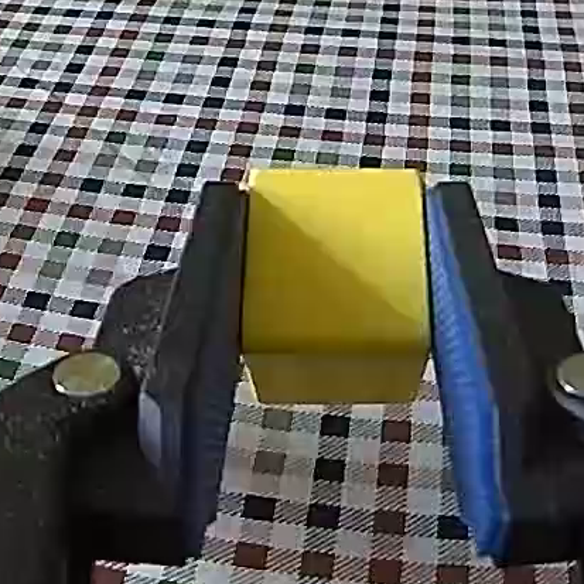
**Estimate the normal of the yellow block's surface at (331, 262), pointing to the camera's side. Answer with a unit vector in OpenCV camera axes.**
[-0.05, -0.30, -0.95]

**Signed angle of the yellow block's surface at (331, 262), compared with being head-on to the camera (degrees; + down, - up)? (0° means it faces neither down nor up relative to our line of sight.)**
-20

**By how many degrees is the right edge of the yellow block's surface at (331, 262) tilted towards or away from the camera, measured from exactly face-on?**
1° towards

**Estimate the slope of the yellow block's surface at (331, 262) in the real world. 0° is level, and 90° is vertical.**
24°

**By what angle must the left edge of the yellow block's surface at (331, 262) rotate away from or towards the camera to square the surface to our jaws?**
turn it 1° towards the camera

